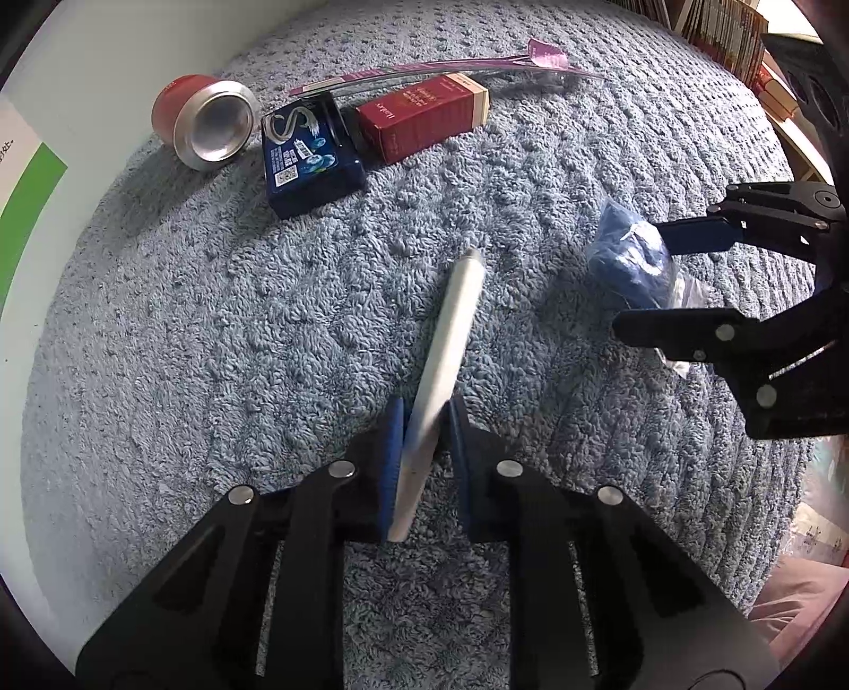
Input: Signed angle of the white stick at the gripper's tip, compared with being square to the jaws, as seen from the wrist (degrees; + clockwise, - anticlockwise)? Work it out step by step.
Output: Ends: upper x=472, y=248; lower x=392, y=541
Axis, lower to upper (right, down, forward): [0.27, -0.95, 0.18]
Fingers: [-0.01, -0.30, 0.95]
Result: 17
